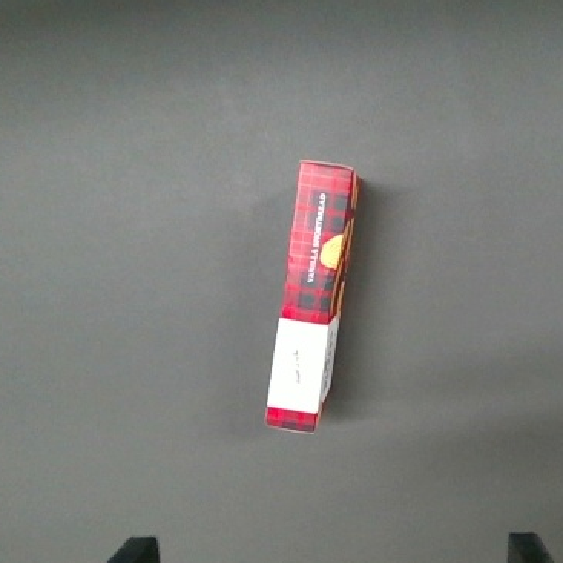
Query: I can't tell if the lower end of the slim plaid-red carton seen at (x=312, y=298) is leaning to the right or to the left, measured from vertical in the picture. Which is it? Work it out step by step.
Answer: Ends: lower (x=293, y=429); upper (x=331, y=164)
Result: Left
